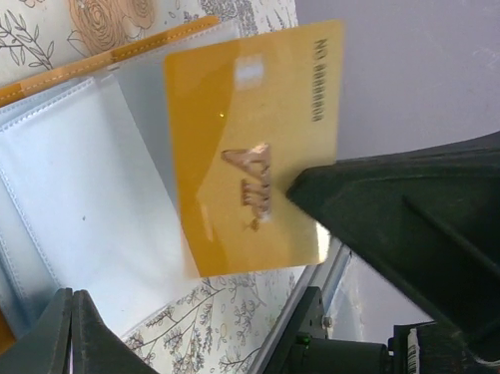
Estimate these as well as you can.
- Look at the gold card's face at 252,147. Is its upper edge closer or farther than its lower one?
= closer
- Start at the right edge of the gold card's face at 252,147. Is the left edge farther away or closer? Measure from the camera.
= closer
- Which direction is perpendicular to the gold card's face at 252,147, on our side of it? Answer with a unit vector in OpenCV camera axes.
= x=0.22, y=0.36, z=-0.91
